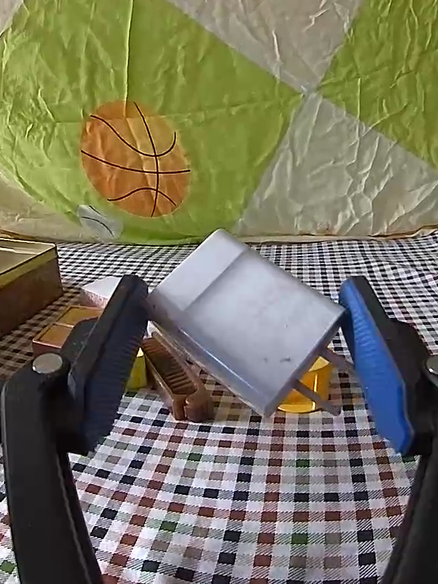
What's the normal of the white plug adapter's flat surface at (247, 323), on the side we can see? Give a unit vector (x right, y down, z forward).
x=-0.11, y=-0.43, z=-0.89
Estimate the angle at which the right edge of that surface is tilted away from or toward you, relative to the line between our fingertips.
toward by 4°
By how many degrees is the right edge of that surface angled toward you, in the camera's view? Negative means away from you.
3
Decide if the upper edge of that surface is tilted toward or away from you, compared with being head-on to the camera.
away
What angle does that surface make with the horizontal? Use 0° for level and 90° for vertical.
42°
